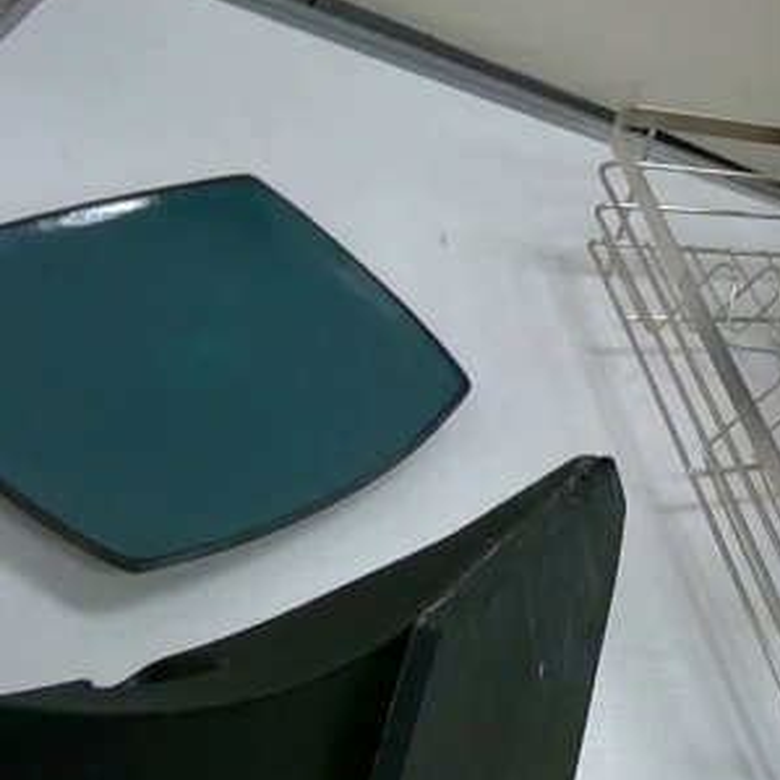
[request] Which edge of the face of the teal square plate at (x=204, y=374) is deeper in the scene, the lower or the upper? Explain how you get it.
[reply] Normal (right, down, forward): [0.19, -0.62, -0.76]
Result: upper
